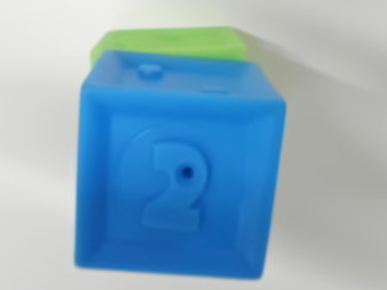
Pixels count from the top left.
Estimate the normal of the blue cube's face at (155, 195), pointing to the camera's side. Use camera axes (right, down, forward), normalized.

(0.07, 0.30, -0.95)

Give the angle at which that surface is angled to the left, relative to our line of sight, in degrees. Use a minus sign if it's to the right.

-1

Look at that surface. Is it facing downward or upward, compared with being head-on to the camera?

down

